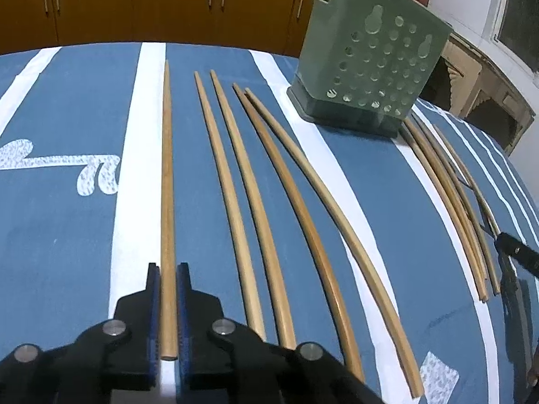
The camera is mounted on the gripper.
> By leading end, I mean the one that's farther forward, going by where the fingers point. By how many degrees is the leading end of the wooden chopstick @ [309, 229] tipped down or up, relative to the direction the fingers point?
up by 36°
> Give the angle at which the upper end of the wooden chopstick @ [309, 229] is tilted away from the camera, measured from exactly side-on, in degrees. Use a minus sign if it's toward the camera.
35
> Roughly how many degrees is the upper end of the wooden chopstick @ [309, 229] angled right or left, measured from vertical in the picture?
left by 22°
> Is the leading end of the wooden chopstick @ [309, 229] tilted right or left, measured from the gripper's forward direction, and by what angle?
left by 7°
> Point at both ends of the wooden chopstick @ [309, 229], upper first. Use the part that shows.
[233, 83] and [357, 383]
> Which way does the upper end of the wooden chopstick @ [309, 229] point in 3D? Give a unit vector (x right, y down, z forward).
x=-0.32, y=-0.78, z=0.54
